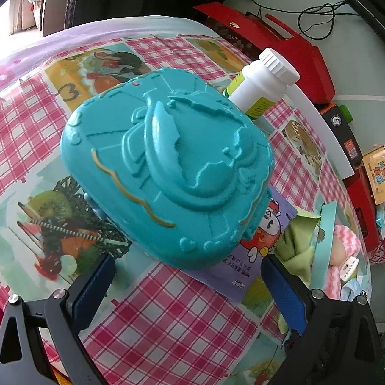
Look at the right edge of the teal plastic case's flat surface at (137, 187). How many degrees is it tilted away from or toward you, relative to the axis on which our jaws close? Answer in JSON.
{"direction": "away", "degrees": 18}
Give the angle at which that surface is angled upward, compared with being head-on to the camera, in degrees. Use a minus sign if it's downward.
18
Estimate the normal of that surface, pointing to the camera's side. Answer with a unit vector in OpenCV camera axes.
[0.35, -0.28, -0.90]
